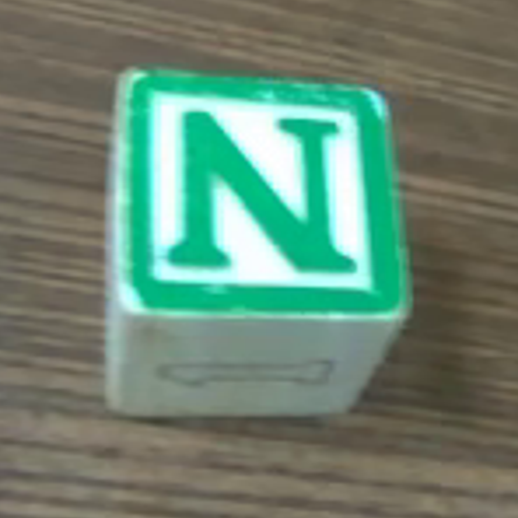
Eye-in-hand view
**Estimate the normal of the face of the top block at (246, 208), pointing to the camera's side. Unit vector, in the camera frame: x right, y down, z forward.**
x=0.14, y=-0.45, z=-0.88

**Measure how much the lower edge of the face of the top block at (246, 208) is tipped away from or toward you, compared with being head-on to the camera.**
toward me by 30 degrees

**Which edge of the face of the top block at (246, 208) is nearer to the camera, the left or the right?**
the left edge

